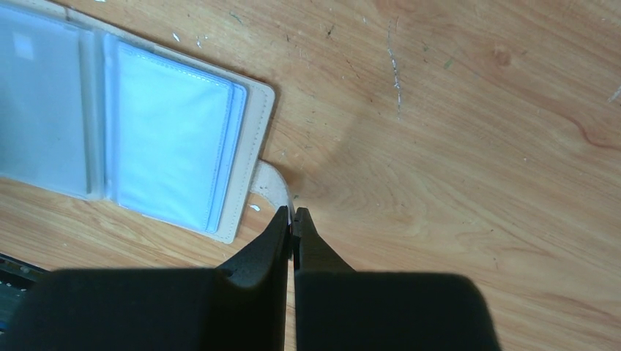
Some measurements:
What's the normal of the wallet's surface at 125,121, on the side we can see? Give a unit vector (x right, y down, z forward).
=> [-0.09, 0.49, -0.86]
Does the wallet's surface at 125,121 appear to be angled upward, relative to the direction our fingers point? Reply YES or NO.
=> YES
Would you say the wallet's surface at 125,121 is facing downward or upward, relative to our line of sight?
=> down
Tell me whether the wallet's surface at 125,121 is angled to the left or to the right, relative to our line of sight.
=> left
